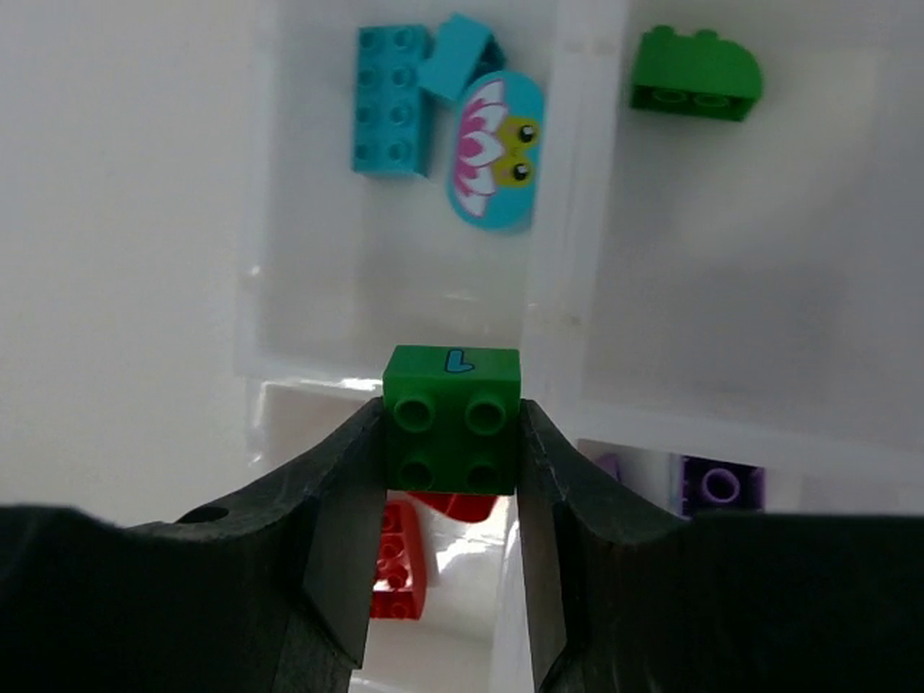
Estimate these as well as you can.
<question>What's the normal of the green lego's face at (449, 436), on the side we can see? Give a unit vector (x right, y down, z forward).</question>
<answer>(-0.07, 0.30, -0.95)</answer>
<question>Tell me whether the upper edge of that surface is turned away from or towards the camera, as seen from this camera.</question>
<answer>towards</answer>
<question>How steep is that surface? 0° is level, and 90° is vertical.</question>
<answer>14 degrees</answer>
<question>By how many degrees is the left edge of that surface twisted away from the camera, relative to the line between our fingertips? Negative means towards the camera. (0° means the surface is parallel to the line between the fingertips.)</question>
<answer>2</answer>
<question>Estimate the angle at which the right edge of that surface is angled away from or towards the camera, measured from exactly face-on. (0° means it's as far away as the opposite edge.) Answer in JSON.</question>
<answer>{"direction": "towards", "degrees": 6}</answer>
